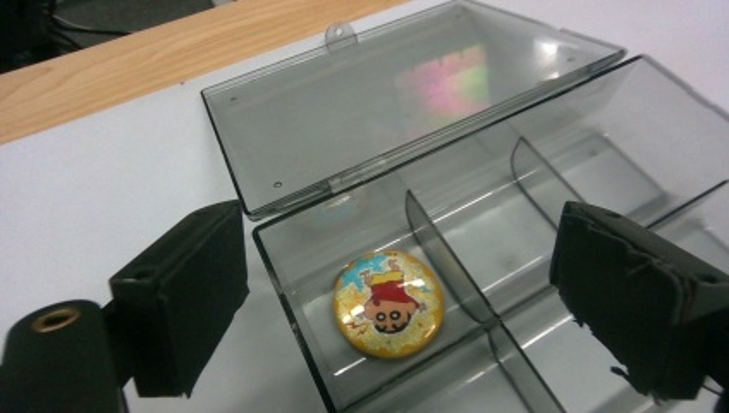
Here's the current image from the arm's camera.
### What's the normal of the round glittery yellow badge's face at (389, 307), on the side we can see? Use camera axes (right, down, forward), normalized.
(-0.06, -0.52, -0.85)

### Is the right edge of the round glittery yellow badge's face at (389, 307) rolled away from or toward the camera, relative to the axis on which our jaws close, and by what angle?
4° toward

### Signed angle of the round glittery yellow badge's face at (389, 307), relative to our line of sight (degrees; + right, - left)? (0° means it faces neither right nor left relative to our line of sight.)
0

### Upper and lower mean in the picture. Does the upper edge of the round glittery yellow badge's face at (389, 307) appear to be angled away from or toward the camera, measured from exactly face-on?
Away

